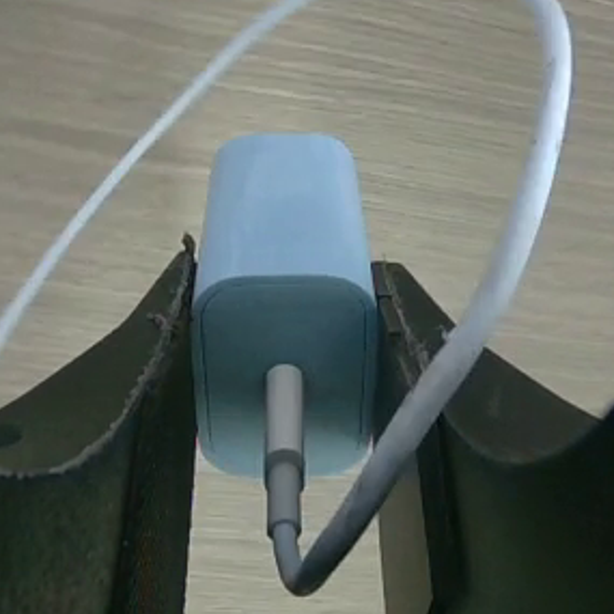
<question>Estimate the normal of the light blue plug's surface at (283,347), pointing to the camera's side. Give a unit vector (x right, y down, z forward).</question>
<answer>(0.04, 0.53, -0.85)</answer>
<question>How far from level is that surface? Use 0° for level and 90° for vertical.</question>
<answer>23°</answer>
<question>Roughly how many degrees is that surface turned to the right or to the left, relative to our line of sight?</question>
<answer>to the right by 1°</answer>
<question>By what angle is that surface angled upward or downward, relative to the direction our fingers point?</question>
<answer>upward by 27°</answer>
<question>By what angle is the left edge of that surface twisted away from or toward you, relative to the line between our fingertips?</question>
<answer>toward me by 2°</answer>
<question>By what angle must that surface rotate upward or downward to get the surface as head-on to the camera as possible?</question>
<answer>turn it upward by 34°</answer>
